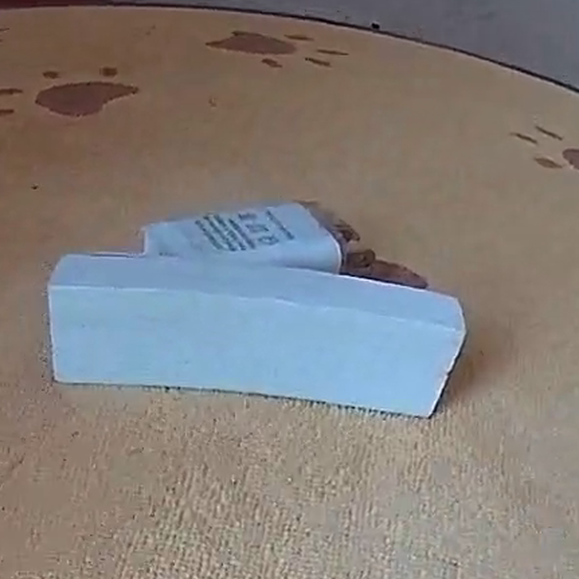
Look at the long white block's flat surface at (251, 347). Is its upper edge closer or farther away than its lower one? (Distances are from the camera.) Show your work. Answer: Normal (right, down, forward): [0.00, 0.53, -0.85]
Result: closer
